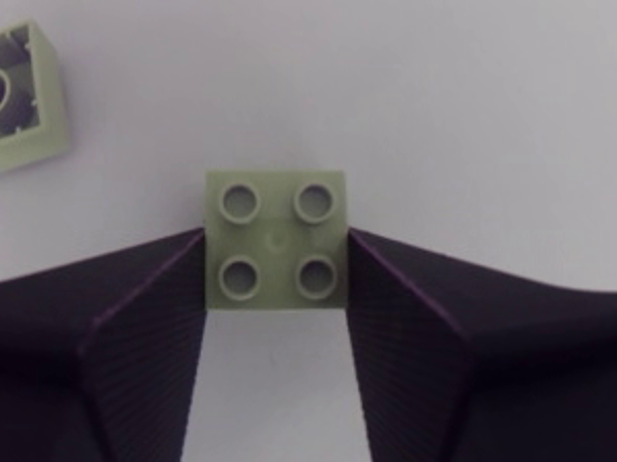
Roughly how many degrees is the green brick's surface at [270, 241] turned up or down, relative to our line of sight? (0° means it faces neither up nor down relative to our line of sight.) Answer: 5 degrees down
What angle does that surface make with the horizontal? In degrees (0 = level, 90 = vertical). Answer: 9 degrees
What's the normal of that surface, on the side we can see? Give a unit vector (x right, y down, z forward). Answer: [0.05, 0.06, -1.00]
